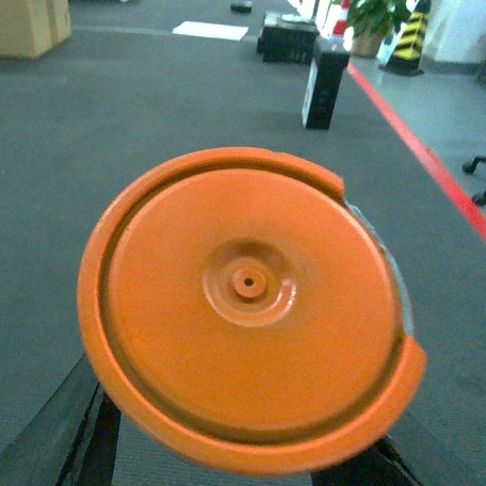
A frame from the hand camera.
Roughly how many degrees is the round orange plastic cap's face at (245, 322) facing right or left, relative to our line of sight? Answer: 10° right
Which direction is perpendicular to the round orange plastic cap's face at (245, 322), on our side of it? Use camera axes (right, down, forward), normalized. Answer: [0.17, -0.12, -0.98]
